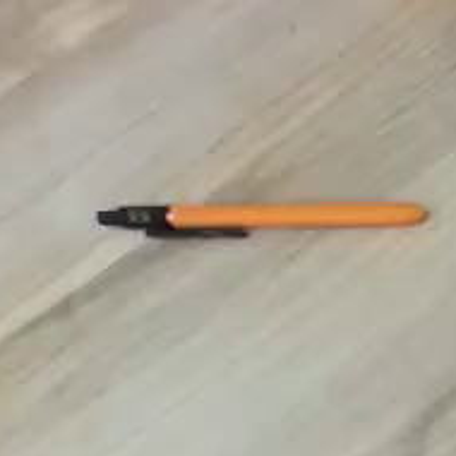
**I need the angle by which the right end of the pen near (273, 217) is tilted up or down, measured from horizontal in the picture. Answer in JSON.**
{"direction": "up", "degrees": 2}

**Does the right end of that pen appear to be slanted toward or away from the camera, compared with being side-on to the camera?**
Toward

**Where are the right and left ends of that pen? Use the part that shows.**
(426, 213) and (99, 222)

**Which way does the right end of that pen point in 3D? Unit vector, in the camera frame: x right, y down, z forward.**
(0.92, -0.08, -0.40)

